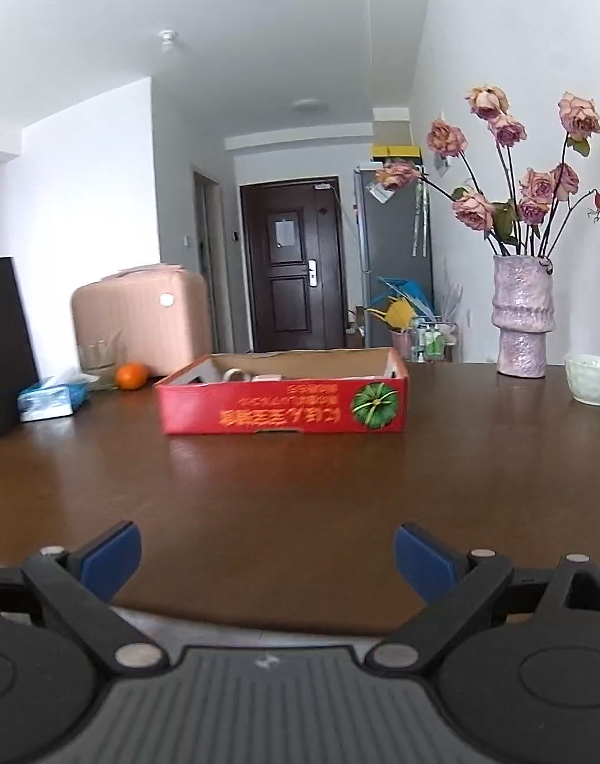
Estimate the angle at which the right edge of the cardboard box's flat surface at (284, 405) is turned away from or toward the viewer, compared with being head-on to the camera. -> Toward the viewer by 8 degrees.
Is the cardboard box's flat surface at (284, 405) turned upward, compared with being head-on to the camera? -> No.
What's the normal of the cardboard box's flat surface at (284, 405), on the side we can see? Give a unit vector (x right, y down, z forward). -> [-0.09, 0.33, -0.94]
